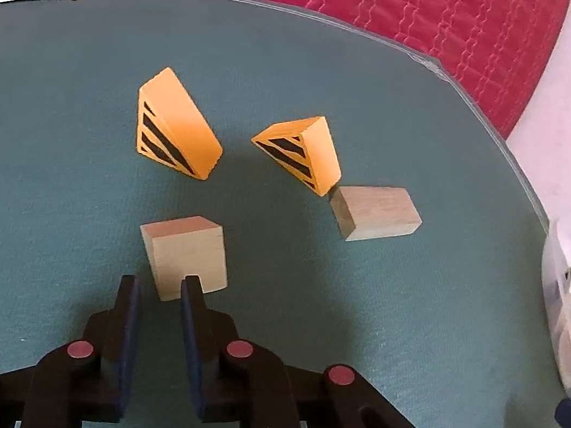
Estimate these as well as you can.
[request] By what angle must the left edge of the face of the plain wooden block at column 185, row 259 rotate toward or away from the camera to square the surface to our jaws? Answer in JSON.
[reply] {"turn": "away", "degrees": 11}
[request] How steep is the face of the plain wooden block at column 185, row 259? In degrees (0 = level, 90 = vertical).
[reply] 49 degrees
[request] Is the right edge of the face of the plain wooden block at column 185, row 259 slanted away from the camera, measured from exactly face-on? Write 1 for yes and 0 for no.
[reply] 1
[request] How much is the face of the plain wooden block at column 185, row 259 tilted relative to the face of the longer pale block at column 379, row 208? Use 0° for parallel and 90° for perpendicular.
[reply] 46 degrees
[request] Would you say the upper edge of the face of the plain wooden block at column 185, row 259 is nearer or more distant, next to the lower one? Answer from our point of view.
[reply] nearer
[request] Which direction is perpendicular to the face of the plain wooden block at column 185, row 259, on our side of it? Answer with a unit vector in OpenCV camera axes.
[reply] x=0.54, y=0.22, z=-0.81
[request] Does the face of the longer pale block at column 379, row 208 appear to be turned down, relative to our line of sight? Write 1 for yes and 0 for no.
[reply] 0
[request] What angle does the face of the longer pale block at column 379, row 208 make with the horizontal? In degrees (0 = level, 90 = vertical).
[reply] 3 degrees
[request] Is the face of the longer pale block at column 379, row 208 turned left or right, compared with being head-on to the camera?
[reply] right
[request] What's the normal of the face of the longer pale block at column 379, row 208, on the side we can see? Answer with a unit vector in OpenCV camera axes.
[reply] x=0.38, y=-0.55, z=-0.75
